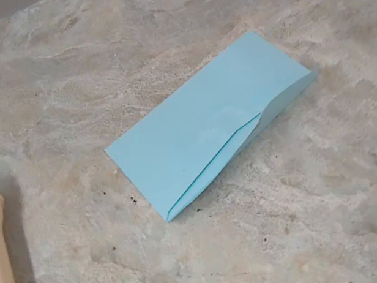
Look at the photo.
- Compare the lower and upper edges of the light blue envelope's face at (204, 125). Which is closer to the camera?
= Lower
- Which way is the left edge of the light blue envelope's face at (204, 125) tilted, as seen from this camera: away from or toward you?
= Away
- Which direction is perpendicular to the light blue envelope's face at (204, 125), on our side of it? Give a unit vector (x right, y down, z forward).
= [-0.22, -0.53, -0.82]
